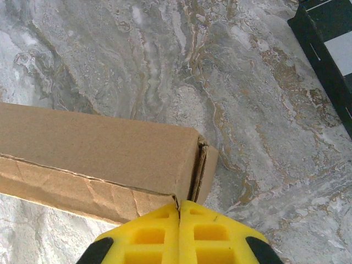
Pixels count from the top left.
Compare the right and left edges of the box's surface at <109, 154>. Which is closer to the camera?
the right edge
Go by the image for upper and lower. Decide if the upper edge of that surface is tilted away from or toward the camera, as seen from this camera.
away from the camera
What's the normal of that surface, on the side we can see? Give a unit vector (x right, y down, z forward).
[-0.11, -0.75, -0.65]
